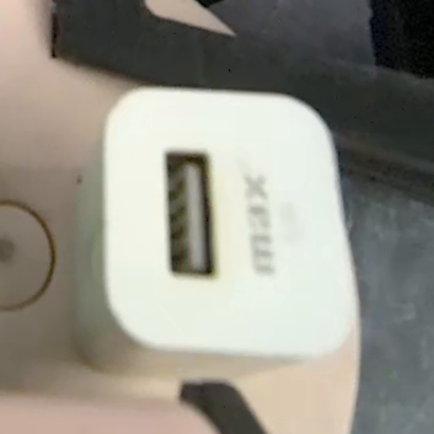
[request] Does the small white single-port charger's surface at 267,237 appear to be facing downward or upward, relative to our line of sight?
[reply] upward
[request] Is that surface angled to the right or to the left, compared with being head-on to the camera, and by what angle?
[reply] 19° to the right
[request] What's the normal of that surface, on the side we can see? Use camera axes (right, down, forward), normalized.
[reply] [0.26, -0.34, -0.90]
